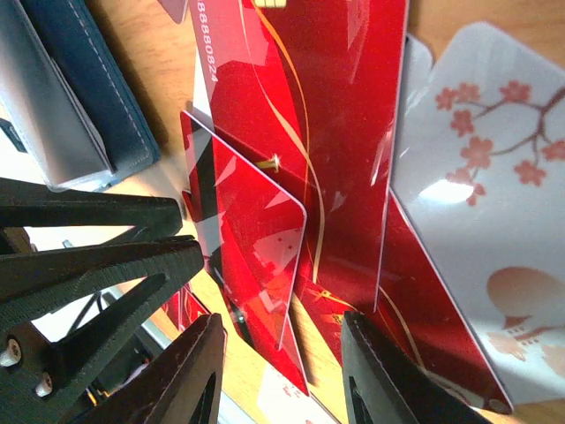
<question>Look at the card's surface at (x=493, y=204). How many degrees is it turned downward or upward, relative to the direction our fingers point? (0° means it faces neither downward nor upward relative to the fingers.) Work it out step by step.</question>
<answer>Normal (right, down, forward): x=-0.66, y=0.47, z=-0.58
Fingers: x=0.00, y=-0.44, z=0.90
Result: down by 13°</answer>
